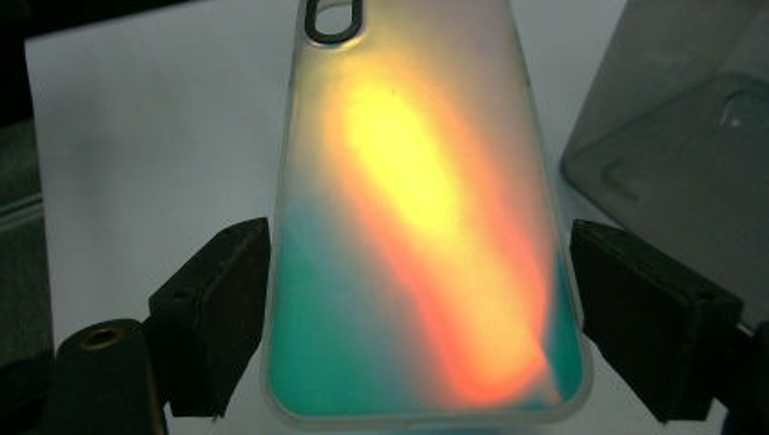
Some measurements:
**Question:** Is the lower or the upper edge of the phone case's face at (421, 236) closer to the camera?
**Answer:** Lower

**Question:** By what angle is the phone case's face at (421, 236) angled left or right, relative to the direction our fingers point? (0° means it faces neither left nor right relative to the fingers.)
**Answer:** Left by 1 degree

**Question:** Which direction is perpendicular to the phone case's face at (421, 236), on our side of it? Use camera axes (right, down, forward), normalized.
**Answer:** [0.00, -0.34, -0.94]

